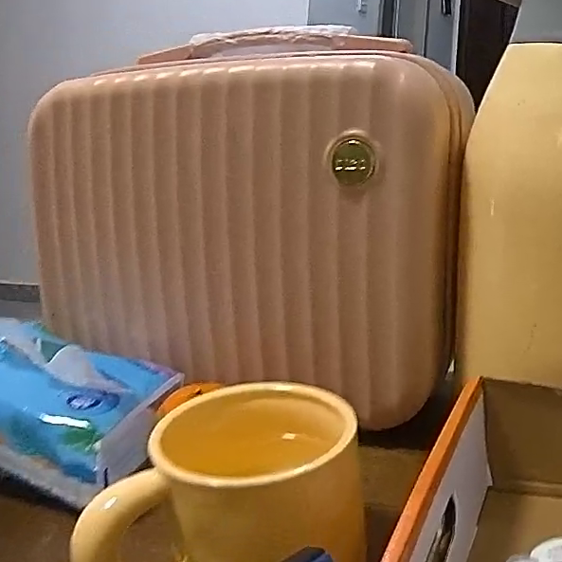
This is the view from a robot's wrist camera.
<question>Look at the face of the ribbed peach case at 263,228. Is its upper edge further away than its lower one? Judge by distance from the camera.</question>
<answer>no</answer>
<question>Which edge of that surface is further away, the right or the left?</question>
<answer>left</answer>
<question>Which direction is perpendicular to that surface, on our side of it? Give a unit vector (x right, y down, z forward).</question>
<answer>[-0.40, 0.26, -0.88]</answer>
